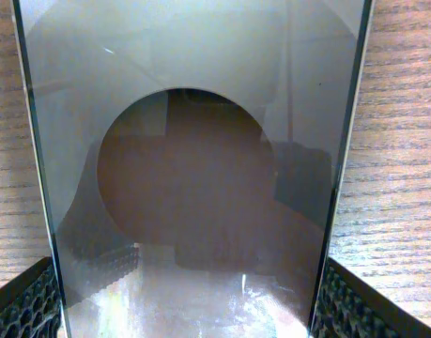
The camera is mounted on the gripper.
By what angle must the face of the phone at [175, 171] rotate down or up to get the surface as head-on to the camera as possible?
Turn it 18° up.

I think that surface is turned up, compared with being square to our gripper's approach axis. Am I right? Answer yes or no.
Yes.

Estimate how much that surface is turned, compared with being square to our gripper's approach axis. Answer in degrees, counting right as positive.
0

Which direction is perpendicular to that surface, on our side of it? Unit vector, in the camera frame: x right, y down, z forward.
[0.08, 0.30, -0.95]

